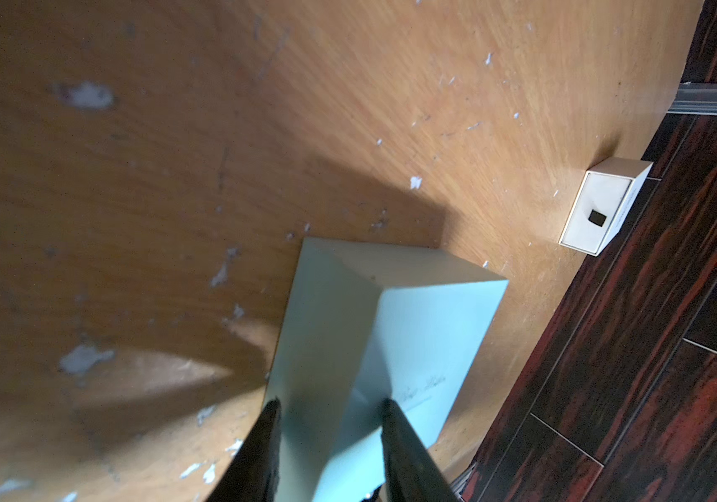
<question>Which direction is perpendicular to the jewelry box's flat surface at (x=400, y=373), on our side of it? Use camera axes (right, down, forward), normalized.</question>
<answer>[0.67, 0.35, -0.65]</answer>
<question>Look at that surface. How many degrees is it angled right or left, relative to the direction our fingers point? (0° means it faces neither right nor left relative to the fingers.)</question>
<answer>36 degrees right</answer>
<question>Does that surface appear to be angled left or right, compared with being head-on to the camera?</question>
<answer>right</answer>
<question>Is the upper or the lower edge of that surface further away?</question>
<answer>lower</answer>
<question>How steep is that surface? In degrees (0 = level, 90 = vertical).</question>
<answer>2 degrees</answer>
